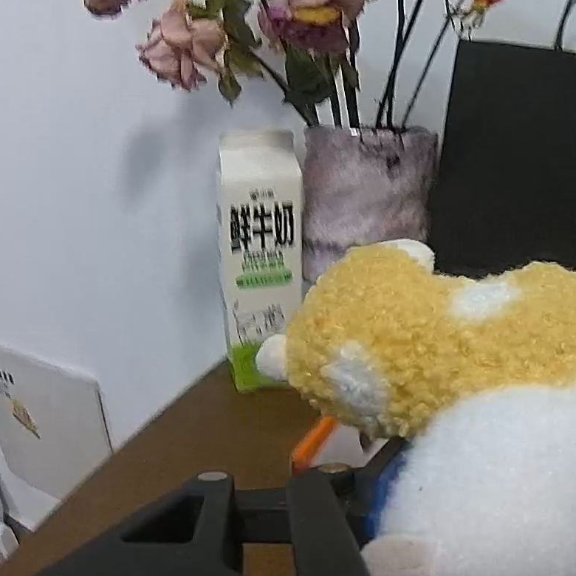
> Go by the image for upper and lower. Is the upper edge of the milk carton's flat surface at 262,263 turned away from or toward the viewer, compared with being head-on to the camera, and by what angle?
14° toward the viewer
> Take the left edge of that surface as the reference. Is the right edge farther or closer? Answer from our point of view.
farther
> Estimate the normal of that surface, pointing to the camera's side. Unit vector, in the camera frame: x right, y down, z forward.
[0.19, 0.29, -0.94]
